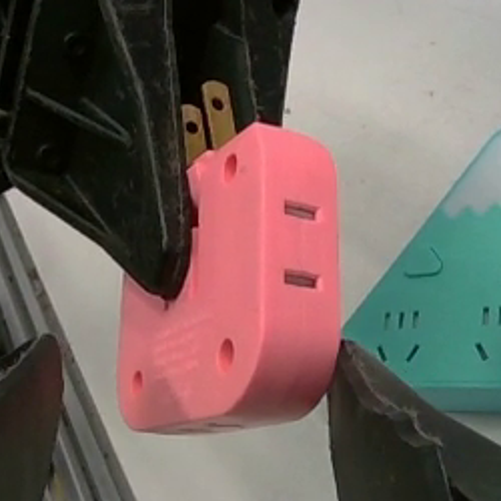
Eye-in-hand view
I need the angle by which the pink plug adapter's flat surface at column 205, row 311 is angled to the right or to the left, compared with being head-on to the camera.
62° left
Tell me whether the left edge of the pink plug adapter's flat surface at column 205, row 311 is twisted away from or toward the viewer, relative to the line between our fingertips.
away
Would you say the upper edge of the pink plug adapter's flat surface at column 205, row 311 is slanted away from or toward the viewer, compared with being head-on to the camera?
away
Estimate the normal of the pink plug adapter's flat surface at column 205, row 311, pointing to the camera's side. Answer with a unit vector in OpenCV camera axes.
(-0.85, -0.16, -0.50)
